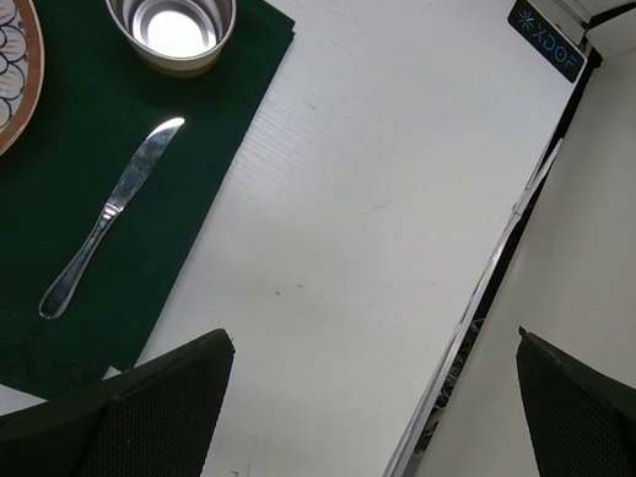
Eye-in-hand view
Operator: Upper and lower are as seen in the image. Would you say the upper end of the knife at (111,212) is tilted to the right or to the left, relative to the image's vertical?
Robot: to the right
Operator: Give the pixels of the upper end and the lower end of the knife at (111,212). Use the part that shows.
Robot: (175,113) and (43,317)
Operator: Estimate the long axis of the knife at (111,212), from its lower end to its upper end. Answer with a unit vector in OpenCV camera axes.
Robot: x=0.50, y=-0.86, z=0.13
